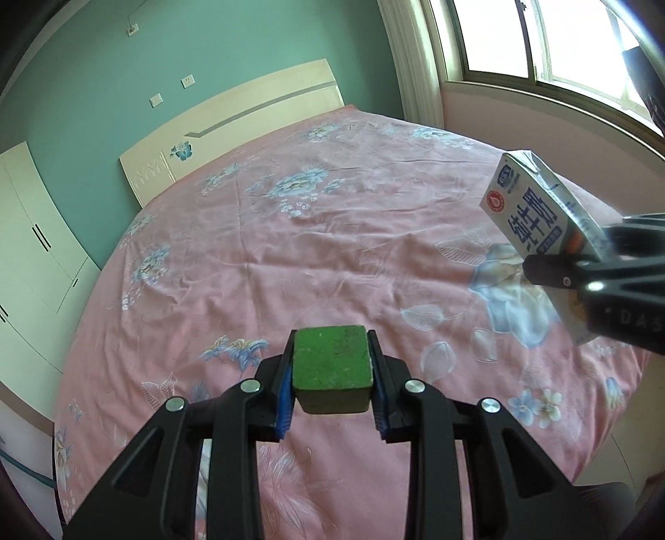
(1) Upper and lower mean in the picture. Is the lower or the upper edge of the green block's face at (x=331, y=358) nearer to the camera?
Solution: lower
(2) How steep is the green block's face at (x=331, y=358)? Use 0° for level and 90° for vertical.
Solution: 11°
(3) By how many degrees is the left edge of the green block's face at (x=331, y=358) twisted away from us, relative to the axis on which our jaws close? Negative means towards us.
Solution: 5
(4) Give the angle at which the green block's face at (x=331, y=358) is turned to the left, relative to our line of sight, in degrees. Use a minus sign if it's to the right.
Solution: 5
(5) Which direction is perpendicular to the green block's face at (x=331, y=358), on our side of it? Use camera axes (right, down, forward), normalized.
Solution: (-0.07, -0.73, -0.68)
